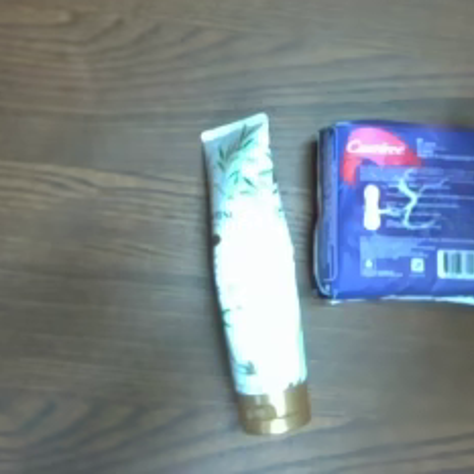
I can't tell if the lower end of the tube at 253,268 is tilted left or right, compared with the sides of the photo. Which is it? right
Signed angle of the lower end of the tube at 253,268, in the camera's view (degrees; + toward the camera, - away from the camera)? -3
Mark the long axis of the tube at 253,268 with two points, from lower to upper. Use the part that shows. 279,434 and 230,118
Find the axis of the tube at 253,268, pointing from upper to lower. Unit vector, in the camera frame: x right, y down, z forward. x=0.16, y=0.99, z=0.00
